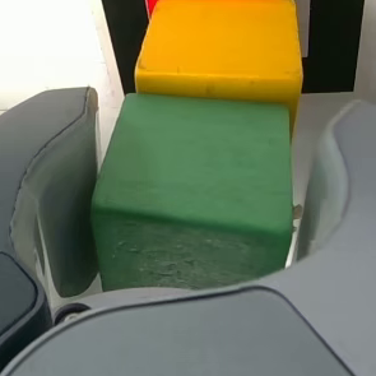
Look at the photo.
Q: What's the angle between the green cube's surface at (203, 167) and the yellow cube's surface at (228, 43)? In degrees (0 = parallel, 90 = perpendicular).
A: 3 deg
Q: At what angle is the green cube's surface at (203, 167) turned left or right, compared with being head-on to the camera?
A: 0 deg
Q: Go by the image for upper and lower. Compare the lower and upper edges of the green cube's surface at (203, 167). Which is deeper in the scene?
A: upper
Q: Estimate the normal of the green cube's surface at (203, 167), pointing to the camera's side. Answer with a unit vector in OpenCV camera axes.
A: (-0.02, -0.61, -0.79)
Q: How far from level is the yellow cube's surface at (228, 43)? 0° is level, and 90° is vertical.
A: 88 deg
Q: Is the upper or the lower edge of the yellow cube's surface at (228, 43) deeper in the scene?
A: upper
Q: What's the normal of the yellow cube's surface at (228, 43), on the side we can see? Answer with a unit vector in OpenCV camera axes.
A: (-0.02, -0.66, -0.75)
